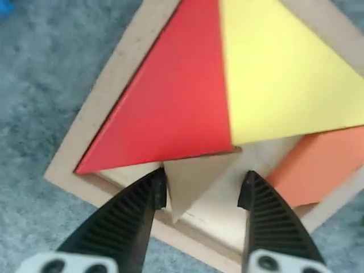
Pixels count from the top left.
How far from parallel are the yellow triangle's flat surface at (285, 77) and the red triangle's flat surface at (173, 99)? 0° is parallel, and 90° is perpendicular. 1°
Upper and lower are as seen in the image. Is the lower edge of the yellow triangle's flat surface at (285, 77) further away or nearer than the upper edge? further away
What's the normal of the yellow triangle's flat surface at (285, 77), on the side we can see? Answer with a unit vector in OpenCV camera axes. [0.03, 0.41, -0.91]
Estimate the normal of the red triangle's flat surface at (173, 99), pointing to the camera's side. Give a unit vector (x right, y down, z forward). [0.05, 0.41, -0.91]
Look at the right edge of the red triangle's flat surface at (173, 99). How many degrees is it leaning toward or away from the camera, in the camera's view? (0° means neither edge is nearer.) 1° away from the camera
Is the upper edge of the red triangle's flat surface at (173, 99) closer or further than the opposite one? closer
